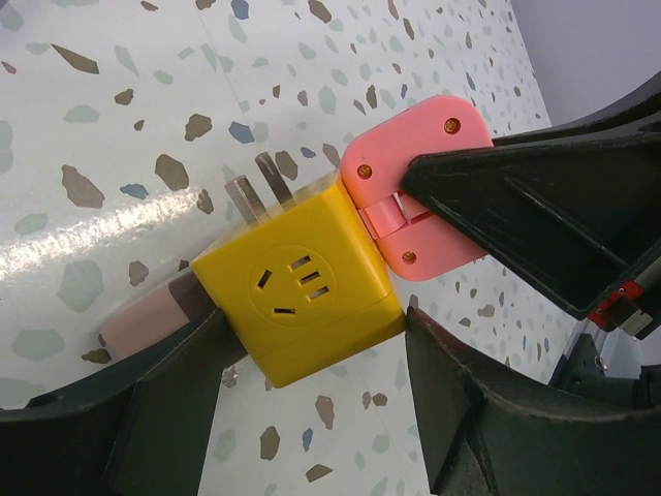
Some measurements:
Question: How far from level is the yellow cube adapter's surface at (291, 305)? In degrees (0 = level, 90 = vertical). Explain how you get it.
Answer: Normal (right, down, forward): x=-0.04, y=0.20, z=-0.98
Up: x=0.65, y=-0.17, z=-0.74
Result: 48 degrees

